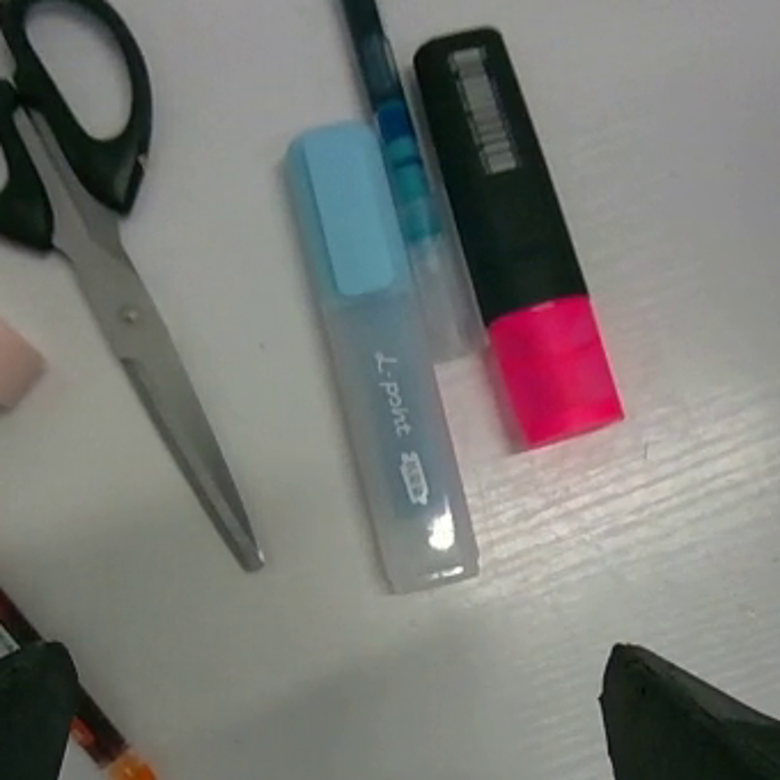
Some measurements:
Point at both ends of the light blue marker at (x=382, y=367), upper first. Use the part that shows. (x=322, y=126) and (x=436, y=586)
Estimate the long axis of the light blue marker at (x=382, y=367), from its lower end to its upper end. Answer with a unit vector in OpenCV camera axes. x=-0.24, y=-0.96, z=0.13
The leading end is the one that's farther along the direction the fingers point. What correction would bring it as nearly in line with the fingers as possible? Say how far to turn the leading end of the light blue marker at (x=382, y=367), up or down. turn it 42° down
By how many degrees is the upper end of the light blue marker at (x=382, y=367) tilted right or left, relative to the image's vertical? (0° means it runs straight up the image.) 14° left
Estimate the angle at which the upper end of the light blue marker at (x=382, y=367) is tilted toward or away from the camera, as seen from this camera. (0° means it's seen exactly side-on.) 9° away from the camera
